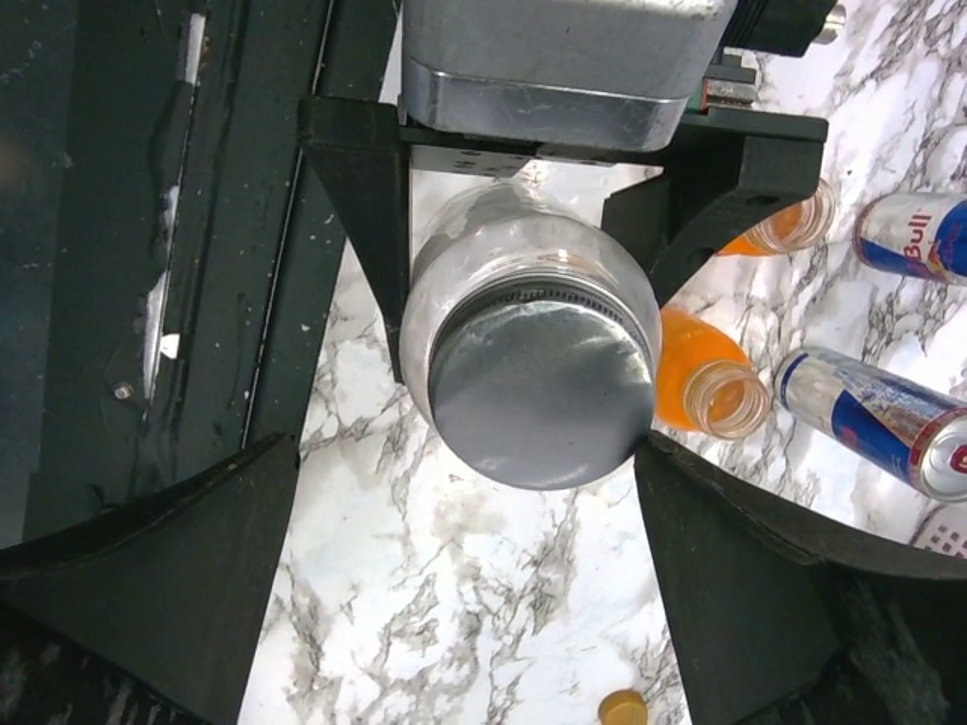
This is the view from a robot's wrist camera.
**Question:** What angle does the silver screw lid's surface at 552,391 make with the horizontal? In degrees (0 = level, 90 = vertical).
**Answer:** 7 deg

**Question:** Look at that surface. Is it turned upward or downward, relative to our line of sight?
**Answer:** downward

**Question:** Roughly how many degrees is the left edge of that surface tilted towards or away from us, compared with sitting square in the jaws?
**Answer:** 2 deg towards us

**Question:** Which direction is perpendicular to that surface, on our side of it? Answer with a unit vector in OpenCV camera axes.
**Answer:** x=0.02, y=0.36, z=-0.93

